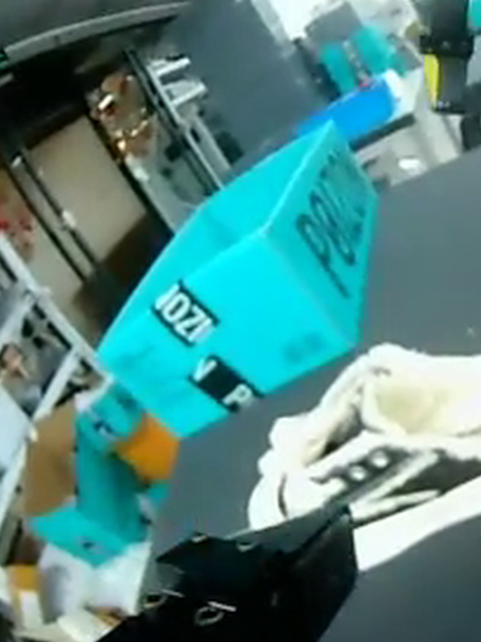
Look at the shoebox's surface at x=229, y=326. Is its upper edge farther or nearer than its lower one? Nearer
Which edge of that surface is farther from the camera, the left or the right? The left edge
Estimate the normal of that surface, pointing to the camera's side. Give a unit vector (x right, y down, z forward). (-0.24, 0.58, -0.78)
